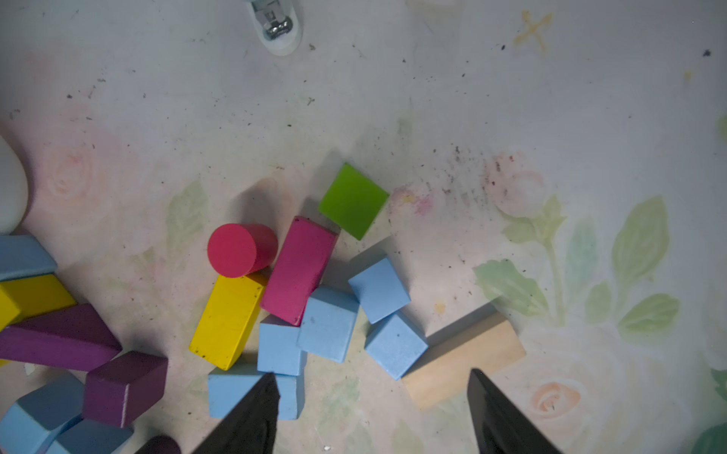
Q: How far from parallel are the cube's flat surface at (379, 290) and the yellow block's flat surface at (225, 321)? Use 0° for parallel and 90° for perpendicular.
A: 1°.
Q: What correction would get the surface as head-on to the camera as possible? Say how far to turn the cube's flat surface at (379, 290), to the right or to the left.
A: Turn it 1° right.
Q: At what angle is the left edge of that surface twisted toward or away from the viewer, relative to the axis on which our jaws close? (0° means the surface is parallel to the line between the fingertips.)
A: 4° away.
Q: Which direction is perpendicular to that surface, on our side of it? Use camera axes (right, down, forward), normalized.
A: x=-0.08, y=0.03, z=-1.00
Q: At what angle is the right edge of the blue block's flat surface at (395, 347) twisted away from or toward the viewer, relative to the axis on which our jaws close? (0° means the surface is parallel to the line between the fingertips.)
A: 3° toward.
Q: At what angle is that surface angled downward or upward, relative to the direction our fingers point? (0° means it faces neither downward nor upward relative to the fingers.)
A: 22° up.
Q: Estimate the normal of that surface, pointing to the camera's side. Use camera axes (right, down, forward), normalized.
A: x=-0.07, y=0.05, z=-1.00
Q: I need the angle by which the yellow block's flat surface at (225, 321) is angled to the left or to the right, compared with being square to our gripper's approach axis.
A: 4° left.
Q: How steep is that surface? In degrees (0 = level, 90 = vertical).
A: 0°.
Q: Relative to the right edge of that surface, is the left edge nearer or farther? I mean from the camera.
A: Farther.
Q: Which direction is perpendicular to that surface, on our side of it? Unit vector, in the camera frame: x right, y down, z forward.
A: x=-0.08, y=0.02, z=-1.00
